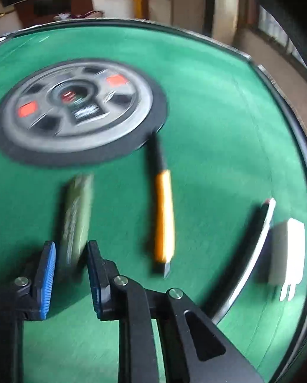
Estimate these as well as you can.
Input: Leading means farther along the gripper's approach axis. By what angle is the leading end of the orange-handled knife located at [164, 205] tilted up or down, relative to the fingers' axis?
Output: 53° up
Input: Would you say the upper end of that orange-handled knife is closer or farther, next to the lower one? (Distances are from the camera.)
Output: farther
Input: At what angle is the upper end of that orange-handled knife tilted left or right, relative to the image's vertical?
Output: 2° left
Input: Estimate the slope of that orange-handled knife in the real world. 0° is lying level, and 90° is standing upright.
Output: 1°
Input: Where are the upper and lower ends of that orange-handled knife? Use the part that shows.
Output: [156, 132] and [162, 277]
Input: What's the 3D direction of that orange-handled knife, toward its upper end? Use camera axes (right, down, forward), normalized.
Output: [-0.03, -0.90, 0.43]
